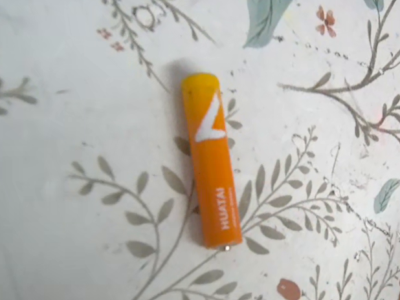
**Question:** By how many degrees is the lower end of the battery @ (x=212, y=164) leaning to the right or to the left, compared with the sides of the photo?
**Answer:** right by 8°

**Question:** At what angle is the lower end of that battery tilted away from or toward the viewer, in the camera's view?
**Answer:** toward by 5°

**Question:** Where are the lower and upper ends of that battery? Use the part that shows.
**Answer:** (x=224, y=247) and (x=199, y=73)

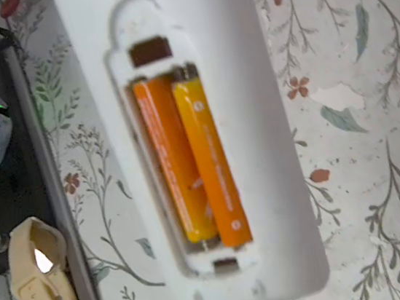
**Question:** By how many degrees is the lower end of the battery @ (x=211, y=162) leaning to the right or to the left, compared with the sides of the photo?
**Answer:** right by 19°

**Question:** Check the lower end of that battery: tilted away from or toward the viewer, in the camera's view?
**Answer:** away

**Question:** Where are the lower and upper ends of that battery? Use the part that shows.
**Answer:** (x=239, y=246) and (x=180, y=74)

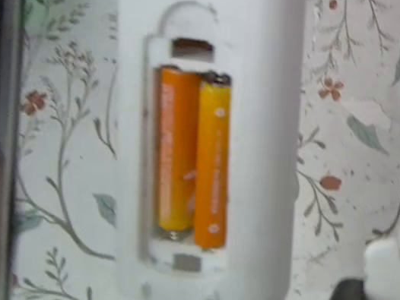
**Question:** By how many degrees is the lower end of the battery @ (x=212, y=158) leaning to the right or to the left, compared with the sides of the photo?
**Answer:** left by 3°

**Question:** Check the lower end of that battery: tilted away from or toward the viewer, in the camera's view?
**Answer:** away

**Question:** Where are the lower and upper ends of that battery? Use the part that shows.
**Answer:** (x=208, y=249) and (x=216, y=74)

